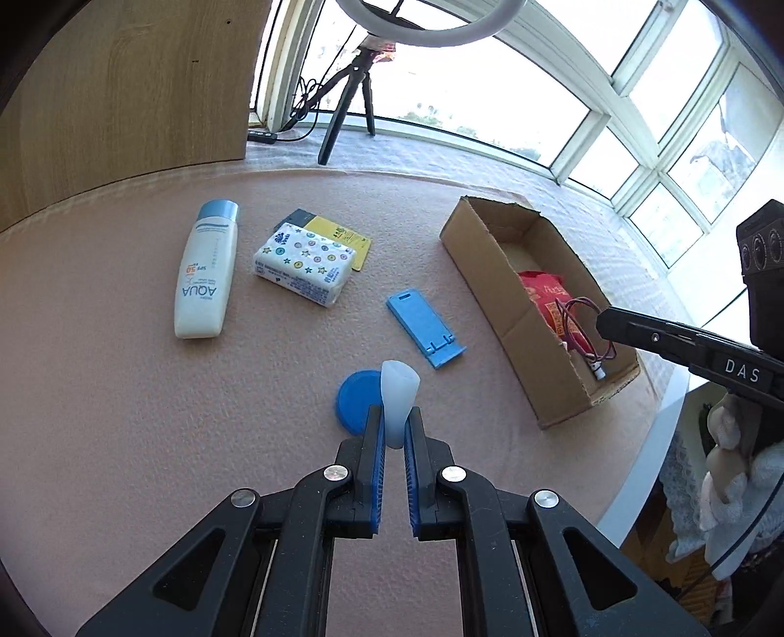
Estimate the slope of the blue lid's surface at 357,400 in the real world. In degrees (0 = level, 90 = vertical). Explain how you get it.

Normal (right, down, forward): [0.28, -0.55, -0.79]
Up: [0.33, -0.56, -0.76]
Result: 3°

